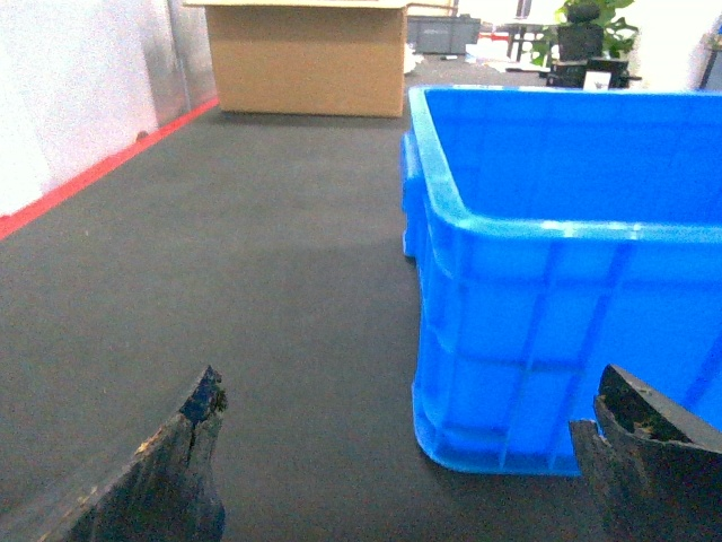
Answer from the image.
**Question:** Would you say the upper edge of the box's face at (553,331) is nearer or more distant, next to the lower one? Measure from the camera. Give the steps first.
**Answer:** Normal (right, down, forward): [-0.12, 0.56, -0.82]
Result: nearer

